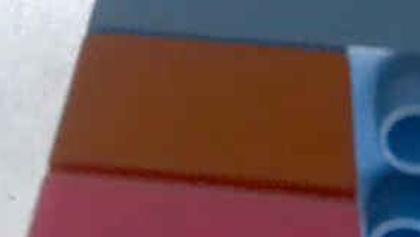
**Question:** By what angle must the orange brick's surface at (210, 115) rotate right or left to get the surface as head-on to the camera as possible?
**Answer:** turn it right by 2°

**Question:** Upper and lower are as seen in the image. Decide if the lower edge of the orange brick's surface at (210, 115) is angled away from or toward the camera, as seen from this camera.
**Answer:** toward

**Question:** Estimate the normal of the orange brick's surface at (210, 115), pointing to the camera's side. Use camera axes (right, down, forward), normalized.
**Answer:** (-0.03, -0.73, -0.68)

